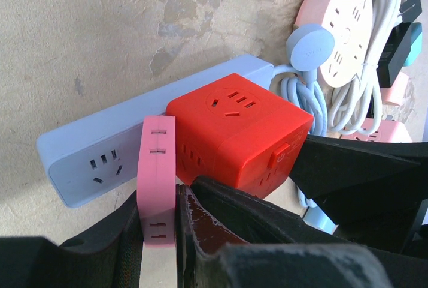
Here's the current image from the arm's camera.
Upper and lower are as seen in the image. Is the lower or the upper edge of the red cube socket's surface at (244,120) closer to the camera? Lower.
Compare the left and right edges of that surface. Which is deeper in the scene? Right.
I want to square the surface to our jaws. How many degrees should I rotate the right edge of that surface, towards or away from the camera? Turn it away from the camera by 2 degrees.
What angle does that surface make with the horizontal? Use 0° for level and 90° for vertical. 64 degrees.
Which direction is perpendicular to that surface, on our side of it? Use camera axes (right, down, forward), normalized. (0.09, -0.69, -0.72)
